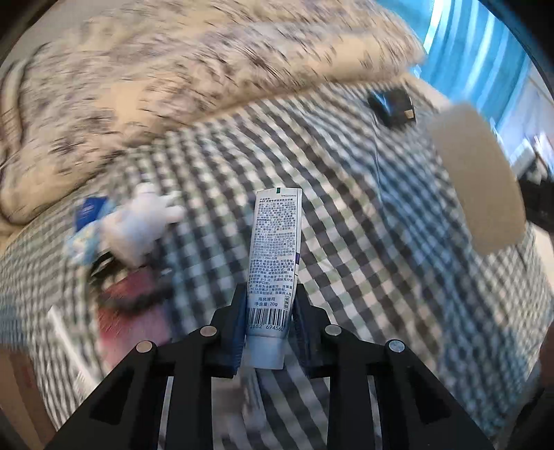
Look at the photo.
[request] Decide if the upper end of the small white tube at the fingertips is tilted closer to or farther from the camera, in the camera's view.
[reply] farther
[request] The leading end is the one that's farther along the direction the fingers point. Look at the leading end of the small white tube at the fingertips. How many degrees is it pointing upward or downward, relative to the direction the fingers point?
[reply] 55° up
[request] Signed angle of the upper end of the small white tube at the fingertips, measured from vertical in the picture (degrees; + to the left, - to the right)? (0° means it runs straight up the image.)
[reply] -6
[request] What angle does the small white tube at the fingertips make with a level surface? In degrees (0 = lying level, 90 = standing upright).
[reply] 4°
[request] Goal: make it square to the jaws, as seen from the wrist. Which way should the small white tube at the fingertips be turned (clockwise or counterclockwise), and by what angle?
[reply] turn it 7° CCW
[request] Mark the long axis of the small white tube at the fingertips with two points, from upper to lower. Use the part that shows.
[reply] (280, 187) and (262, 369)
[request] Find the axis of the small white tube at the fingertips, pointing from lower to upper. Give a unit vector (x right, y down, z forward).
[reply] x=0.09, y=-0.91, z=0.40
